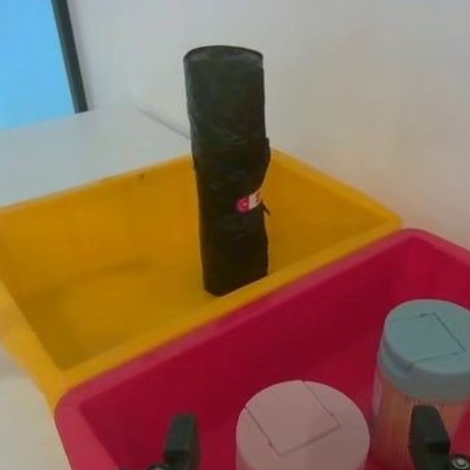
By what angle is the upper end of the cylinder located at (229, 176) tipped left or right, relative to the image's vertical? 3° left
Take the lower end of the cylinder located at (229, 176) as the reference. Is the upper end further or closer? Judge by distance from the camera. Closer
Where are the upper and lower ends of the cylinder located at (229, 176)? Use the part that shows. (223, 45) and (236, 294)
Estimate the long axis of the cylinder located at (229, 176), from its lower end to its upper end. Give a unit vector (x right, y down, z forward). (-0.04, -0.82, -0.58)
